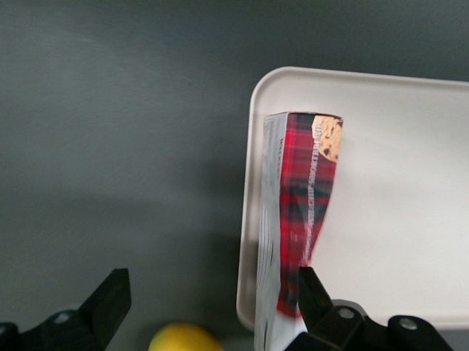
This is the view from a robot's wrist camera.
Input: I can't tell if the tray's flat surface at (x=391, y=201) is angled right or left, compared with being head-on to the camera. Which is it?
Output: Right.
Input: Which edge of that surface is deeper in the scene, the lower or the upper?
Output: The lower edge.
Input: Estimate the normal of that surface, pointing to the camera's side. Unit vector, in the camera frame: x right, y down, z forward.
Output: [0.11, 0.18, -0.98]
